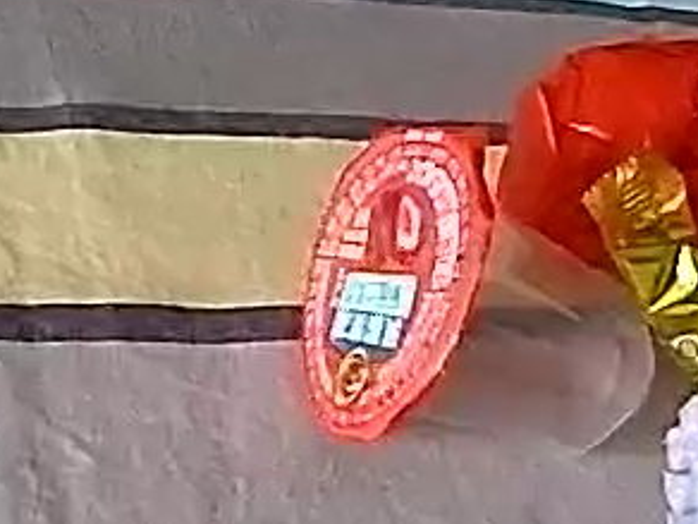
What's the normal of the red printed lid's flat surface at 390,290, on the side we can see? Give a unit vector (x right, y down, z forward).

(-0.83, -0.28, -0.47)

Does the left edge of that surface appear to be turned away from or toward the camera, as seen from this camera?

away from the camera

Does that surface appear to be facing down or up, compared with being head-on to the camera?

up

